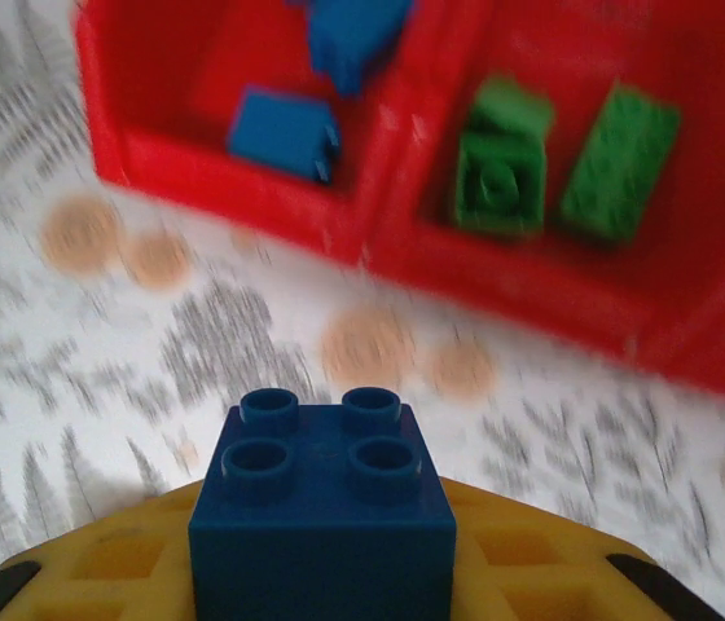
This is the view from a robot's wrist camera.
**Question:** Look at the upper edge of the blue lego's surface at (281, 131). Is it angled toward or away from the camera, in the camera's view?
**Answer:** Away

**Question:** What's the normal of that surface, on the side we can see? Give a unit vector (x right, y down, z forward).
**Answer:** (0.02, -0.13, -0.99)

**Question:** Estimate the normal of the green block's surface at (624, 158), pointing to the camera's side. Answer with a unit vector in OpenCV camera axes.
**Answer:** (-0.01, -0.15, -0.99)

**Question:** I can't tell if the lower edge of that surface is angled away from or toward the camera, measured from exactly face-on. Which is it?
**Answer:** Toward

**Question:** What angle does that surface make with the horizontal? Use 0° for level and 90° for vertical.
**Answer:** 2 deg

